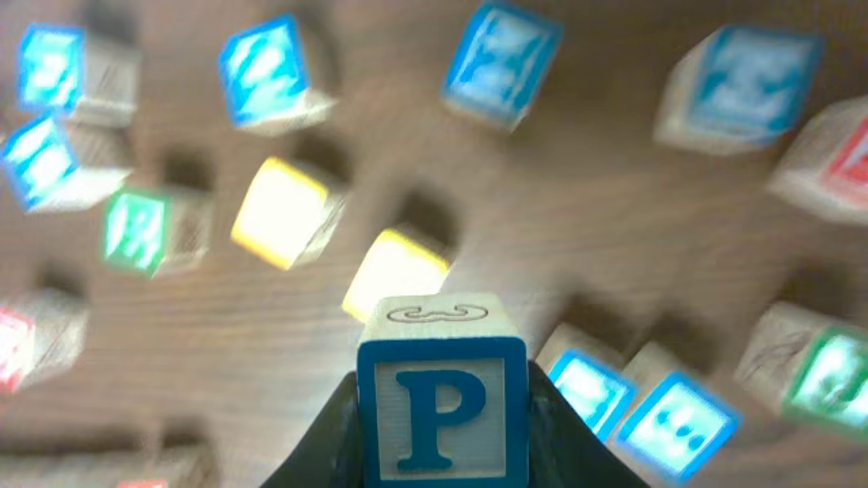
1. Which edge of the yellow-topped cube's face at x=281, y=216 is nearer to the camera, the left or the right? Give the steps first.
Normal (right, down, forward): x=-0.17, y=0.14, z=-0.97
Result: the right edge
